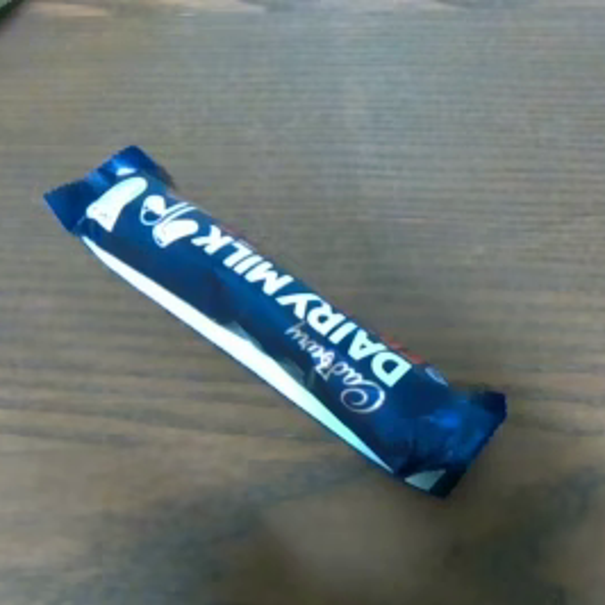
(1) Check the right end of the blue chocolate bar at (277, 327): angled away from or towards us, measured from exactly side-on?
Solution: Towards
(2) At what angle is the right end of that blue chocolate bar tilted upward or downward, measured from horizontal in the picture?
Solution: Down by 36 deg
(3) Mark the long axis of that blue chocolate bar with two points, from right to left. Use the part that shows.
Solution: (468, 467) and (62, 171)
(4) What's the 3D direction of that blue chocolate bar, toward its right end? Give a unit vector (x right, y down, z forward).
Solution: [0.74, 0.52, -0.41]
